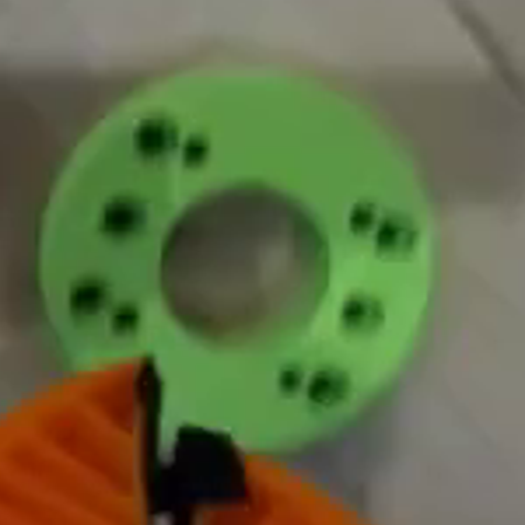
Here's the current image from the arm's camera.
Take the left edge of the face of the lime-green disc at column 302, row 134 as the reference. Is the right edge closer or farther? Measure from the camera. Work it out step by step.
Normal (right, down, forward): [0.20, 0.10, -0.97]
Result: farther
